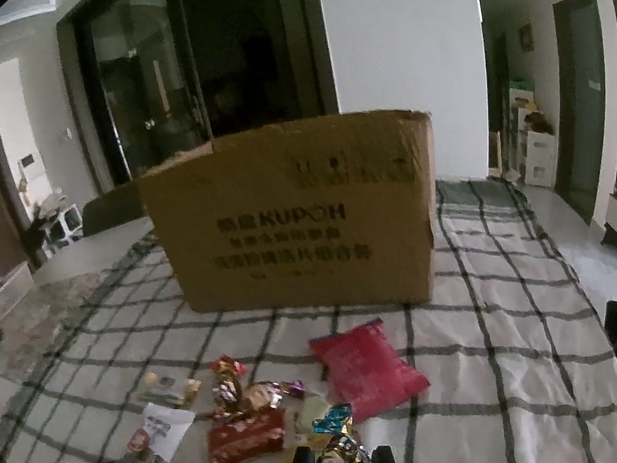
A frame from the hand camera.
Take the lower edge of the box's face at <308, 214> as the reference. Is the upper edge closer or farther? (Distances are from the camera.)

closer

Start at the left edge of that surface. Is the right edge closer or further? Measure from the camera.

closer

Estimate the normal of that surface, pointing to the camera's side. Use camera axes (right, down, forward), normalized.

x=-0.22, y=0.44, z=-0.87

